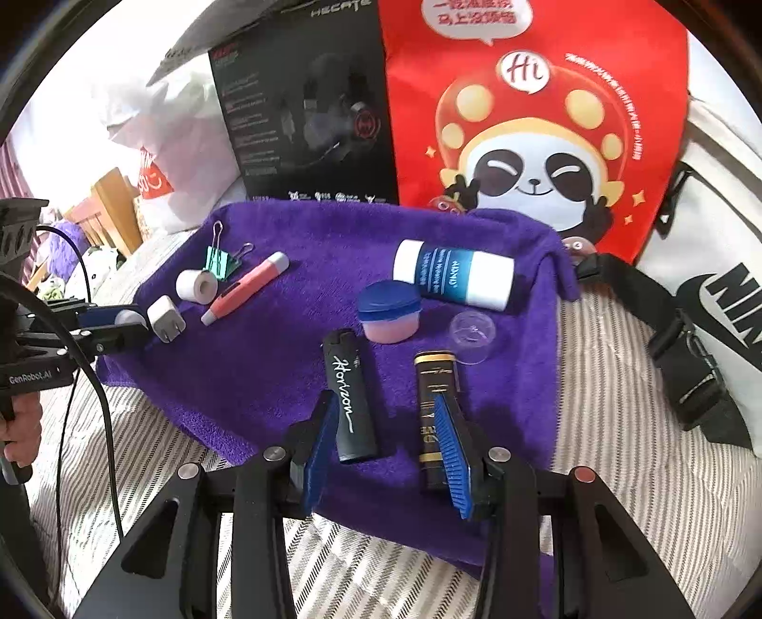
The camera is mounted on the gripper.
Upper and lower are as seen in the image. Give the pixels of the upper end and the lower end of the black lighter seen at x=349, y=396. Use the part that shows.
x=337, y=329 and x=362, y=462
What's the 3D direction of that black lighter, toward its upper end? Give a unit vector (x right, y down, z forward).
[-0.22, -0.73, 0.64]
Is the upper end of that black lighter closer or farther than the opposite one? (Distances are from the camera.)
farther
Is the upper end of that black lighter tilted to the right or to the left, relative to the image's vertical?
left
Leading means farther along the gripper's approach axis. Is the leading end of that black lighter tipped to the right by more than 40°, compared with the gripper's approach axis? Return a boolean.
false
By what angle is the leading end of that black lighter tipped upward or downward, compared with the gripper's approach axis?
up by 37°
